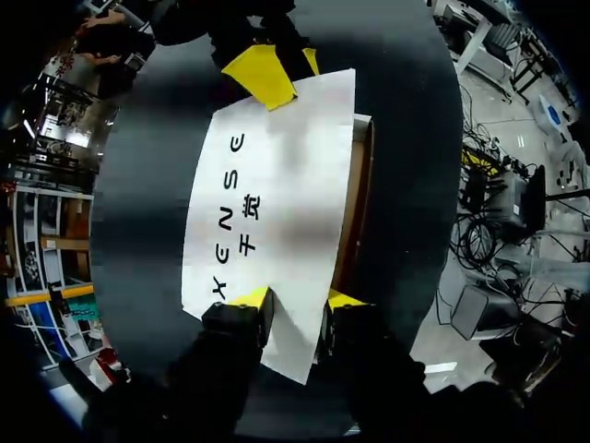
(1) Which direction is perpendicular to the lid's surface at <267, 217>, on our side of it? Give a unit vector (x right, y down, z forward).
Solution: (-0.50, -0.03, -0.87)
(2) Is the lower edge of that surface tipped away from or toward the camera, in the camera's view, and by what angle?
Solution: Toward by 3 degrees.
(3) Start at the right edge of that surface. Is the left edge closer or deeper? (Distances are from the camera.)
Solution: Deeper.
